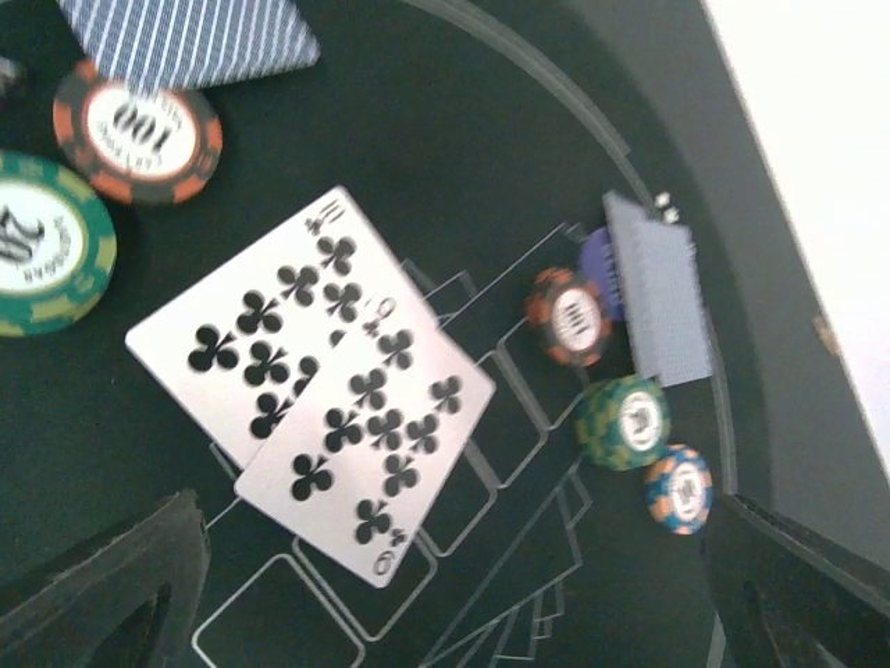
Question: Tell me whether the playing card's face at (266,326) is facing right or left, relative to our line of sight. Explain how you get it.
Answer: Normal (right, down, forward): [0.56, -0.13, -0.82]
Result: Right.

